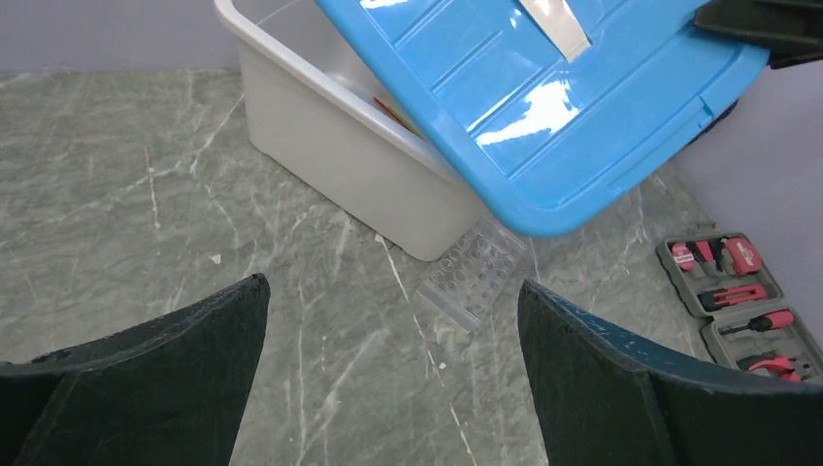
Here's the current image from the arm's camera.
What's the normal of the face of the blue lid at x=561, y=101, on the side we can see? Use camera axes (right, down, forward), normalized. x=0.06, y=0.07, z=-1.00
